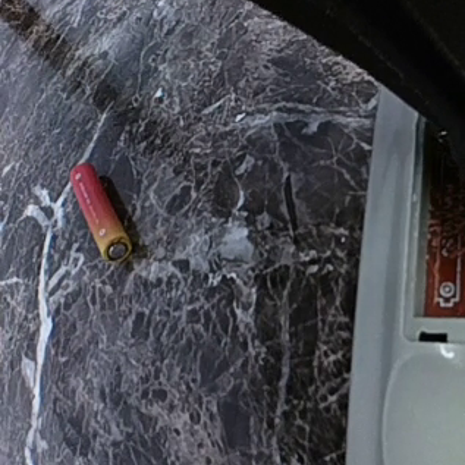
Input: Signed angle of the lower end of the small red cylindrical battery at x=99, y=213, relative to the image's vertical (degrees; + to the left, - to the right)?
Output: -24
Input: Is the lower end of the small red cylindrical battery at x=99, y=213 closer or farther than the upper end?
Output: Closer
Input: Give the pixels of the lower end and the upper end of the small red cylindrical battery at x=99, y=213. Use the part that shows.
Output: x=121, y=261 and x=78, y=165
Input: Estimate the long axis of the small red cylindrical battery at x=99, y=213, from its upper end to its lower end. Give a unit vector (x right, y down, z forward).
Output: x=0.48, y=0.63, z=-0.60
